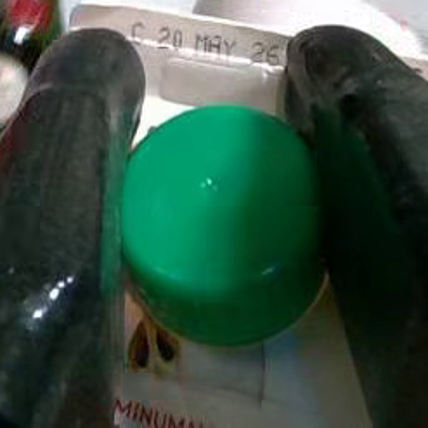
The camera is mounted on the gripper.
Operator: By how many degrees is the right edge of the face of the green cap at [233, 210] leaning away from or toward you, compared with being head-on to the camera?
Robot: away by 1 degree
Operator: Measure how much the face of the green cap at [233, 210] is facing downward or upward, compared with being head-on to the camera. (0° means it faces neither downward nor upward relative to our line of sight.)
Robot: up by 28 degrees
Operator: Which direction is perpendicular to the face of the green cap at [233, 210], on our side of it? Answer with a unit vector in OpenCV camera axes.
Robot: x=0.00, y=-0.46, z=-0.89
